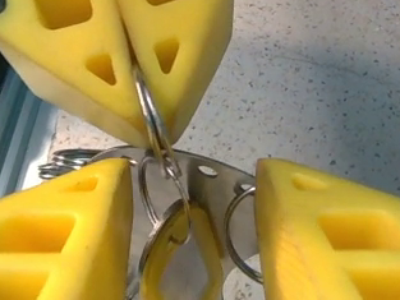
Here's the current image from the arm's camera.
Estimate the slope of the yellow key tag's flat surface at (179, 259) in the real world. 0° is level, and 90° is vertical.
67 degrees
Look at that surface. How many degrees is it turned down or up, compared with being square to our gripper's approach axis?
16 degrees up
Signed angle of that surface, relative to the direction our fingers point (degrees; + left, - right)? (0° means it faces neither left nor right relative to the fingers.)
-29
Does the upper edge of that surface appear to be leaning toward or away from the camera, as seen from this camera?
toward the camera
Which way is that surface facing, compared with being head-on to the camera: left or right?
right
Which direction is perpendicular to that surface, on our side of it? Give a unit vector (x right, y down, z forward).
(0.49, 0.40, -0.78)
